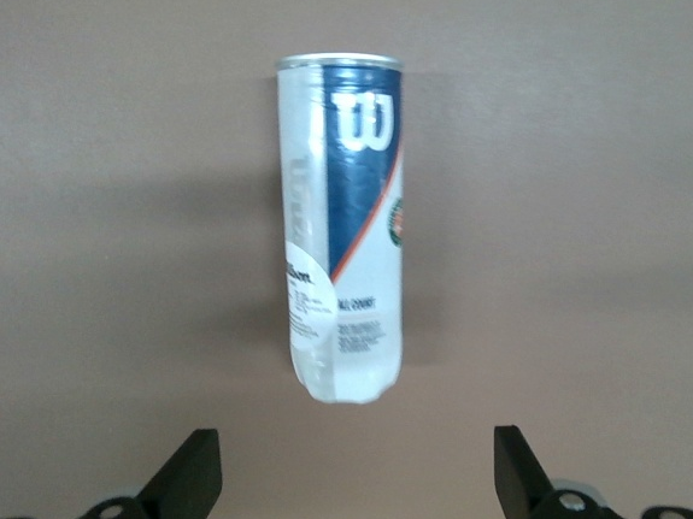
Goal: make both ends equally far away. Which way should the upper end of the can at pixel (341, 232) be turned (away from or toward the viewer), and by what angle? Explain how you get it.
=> Ends: upper (340, 53); lower (343, 403)
Axis, lower to upper (right, down, forward): x=-0.01, y=-0.97, z=-0.23
Result: turn it away from the viewer by 11 degrees
